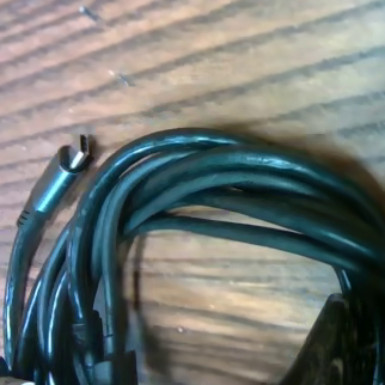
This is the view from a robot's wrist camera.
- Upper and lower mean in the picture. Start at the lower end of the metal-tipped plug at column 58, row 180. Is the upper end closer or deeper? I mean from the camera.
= closer
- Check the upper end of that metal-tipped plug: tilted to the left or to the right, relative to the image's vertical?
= to the right
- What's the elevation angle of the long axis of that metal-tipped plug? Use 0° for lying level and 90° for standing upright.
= 5 degrees
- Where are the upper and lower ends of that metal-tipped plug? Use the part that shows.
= column 88, row 136 and column 24, row 227
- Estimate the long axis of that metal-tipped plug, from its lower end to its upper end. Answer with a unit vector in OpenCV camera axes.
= (0.50, -0.64, -0.58)
